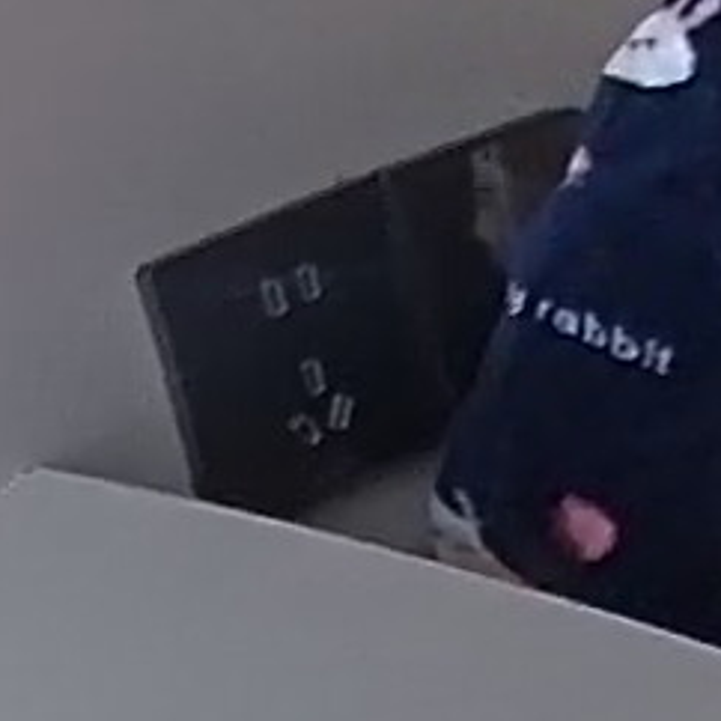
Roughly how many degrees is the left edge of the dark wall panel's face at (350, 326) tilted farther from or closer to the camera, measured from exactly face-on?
42 degrees closer
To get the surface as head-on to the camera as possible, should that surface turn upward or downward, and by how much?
turn it 6 degrees up
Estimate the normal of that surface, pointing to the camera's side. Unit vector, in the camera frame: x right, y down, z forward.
(0.67, 0.10, -0.74)
